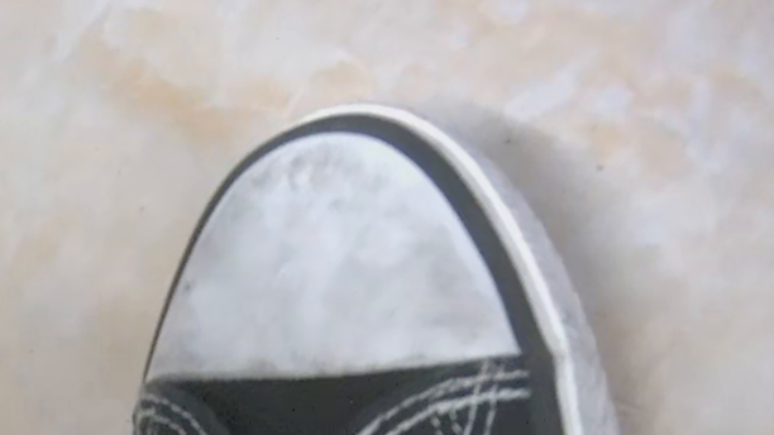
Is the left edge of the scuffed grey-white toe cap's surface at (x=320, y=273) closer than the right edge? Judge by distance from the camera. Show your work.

Normal (right, down, forward): [-0.32, -0.41, -0.86]
Result: no

